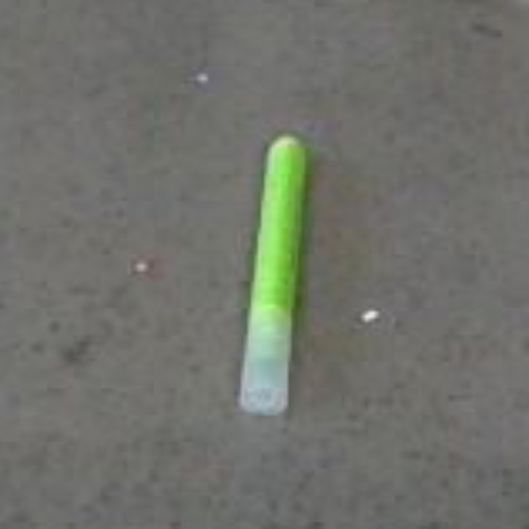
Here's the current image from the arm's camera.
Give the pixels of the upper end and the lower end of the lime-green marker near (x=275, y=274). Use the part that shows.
(x=288, y=138) and (x=263, y=414)
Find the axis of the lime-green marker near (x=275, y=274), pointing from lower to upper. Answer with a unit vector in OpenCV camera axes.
(0.07, -0.71, 0.70)
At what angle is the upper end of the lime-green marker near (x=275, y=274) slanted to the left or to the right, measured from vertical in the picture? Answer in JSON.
{"direction": "right", "degrees": 5}
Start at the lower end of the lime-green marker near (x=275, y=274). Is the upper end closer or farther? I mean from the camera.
Farther.
